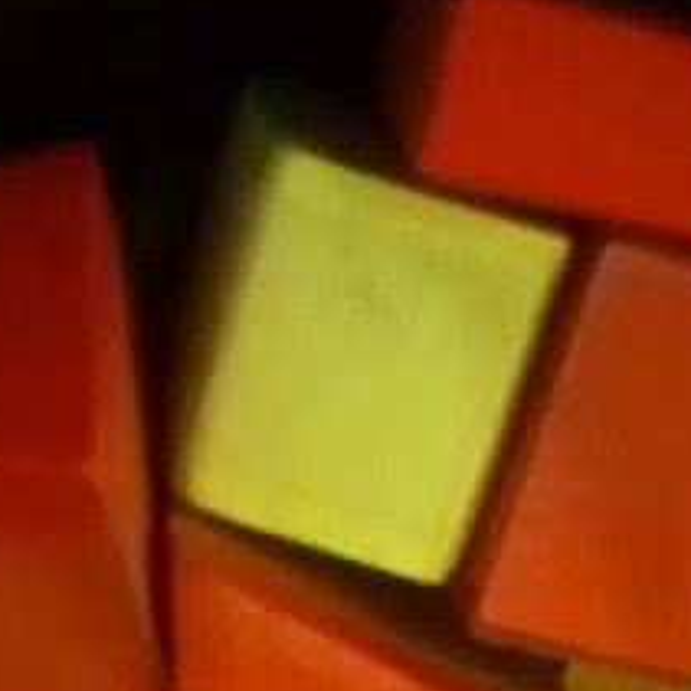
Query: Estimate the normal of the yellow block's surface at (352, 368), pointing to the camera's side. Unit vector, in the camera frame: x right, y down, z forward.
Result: (0.04, 0.32, -0.95)
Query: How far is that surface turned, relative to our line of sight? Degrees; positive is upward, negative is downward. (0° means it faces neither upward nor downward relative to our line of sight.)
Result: -19
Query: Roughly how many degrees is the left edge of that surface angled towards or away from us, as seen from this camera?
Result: Towards by 3 degrees.
